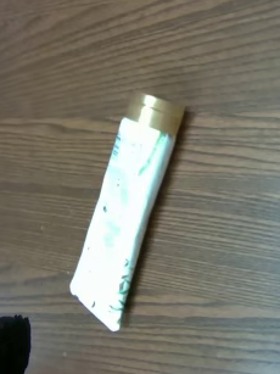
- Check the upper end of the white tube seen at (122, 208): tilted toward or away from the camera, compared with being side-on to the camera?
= toward
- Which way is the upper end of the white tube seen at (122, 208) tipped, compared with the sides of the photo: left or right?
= right
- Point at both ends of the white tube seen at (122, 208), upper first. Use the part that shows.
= (156, 98) and (86, 325)
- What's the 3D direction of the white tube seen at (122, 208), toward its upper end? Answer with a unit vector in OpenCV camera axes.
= x=0.28, y=-0.90, z=-0.32
